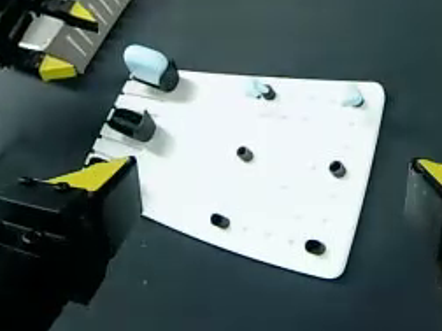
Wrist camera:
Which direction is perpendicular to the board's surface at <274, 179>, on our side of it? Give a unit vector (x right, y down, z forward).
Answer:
(-0.49, -0.36, -0.80)
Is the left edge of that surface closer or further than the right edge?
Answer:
further
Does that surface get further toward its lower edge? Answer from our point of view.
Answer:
no
